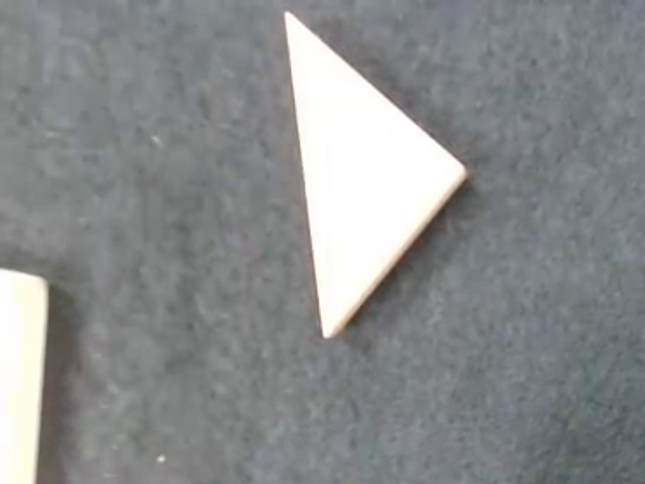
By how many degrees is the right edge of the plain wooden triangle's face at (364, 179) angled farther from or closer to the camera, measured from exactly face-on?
Closer to the camera by 12°.
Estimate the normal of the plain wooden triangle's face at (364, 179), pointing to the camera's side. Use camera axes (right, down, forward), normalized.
[-0.25, -0.02, -0.97]
